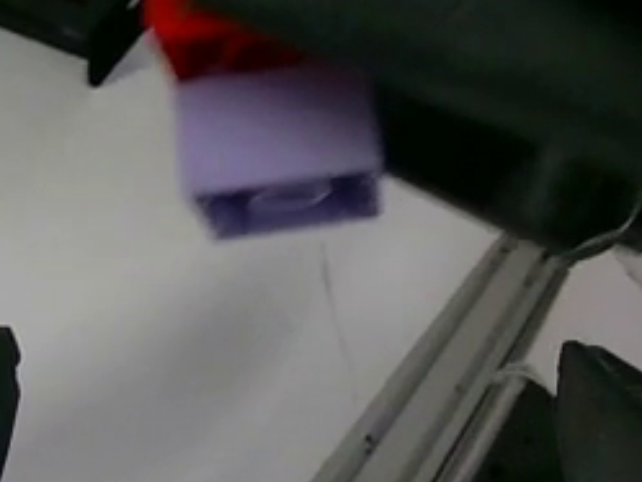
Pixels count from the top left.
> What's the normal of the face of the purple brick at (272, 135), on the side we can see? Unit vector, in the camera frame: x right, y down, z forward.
(-0.02, -0.17, -0.99)
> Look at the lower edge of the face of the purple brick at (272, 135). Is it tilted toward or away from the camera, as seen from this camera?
toward
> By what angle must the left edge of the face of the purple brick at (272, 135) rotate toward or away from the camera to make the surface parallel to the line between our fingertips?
turn it 1° toward the camera
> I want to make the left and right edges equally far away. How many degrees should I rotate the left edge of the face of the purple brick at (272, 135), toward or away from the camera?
turn it 4° toward the camera
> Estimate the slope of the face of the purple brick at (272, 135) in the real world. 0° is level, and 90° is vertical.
47°
